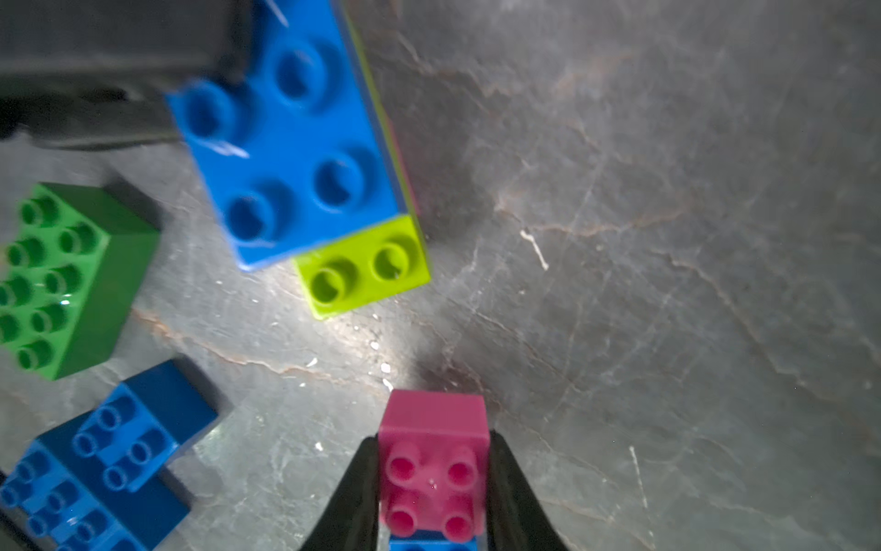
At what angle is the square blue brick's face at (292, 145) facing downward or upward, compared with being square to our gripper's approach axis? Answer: upward by 15°
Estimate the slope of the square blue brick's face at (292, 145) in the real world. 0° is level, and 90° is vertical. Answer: 8°
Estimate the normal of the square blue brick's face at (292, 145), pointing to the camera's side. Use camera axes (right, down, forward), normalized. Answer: (0.04, 0.21, -0.98)
